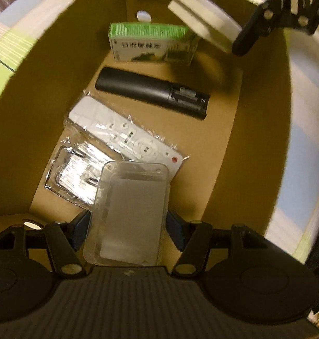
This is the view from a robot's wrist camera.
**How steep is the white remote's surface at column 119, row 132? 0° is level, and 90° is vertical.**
7 degrees

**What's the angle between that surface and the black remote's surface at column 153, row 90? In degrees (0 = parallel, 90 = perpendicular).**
9 degrees

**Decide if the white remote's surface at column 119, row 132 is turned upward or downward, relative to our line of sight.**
Upward

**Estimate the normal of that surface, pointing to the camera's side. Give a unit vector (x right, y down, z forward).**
[0.24, -0.16, -0.96]

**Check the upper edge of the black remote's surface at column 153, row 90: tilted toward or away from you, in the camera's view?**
Away from me

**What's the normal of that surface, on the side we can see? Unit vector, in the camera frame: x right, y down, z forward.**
[0.11, -0.09, -0.99]

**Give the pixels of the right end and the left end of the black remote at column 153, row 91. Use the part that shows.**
column 208, row 109 and column 96, row 77

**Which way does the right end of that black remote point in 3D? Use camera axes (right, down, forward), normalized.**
[0.95, 0.30, 0.06]

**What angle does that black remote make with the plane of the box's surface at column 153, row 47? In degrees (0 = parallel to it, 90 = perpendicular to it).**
16 degrees

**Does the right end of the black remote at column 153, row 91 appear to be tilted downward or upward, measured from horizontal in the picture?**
Downward

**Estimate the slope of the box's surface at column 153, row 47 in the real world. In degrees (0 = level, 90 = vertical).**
89 degrees

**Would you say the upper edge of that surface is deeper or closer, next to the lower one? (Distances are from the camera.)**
Closer

